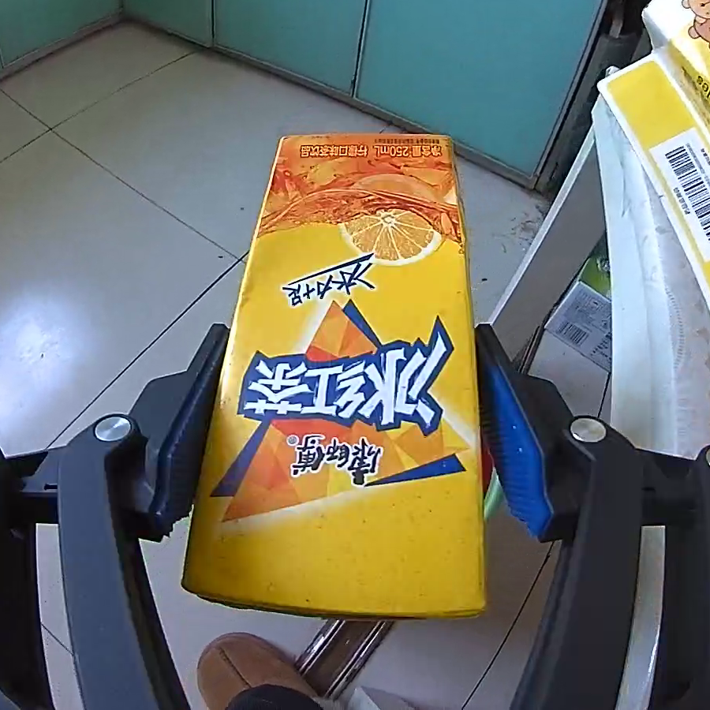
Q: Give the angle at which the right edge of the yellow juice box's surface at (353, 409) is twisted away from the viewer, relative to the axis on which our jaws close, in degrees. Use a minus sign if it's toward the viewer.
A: -4
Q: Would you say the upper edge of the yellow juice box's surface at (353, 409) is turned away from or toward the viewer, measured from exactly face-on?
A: Away from the viewer
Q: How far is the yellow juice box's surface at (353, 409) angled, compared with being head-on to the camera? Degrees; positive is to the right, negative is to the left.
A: -3
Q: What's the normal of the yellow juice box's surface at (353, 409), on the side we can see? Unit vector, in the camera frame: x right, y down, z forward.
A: [-0.05, -0.50, -0.87]
